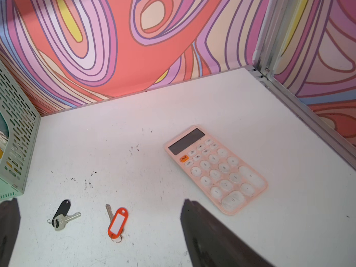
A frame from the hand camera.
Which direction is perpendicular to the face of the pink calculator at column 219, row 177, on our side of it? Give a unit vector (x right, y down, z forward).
(0.03, -0.59, -0.80)
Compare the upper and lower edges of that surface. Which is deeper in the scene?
Upper
